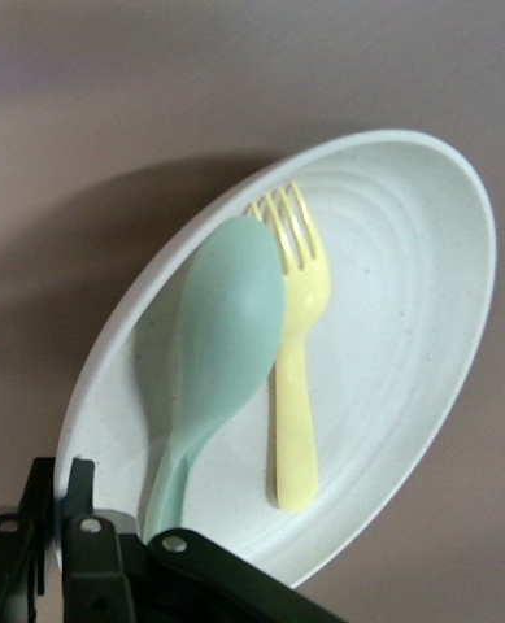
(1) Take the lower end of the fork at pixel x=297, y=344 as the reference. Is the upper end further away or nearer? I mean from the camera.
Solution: Nearer.
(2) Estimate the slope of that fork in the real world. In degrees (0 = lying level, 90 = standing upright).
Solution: 3 deg.
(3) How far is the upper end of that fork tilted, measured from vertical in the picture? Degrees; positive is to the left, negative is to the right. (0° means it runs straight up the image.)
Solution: -1
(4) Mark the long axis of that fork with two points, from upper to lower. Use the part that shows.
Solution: x=300, y=181 and x=293, y=511
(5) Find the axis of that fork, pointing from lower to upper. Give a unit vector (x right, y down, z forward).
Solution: x=-0.03, y=-0.85, z=-0.52
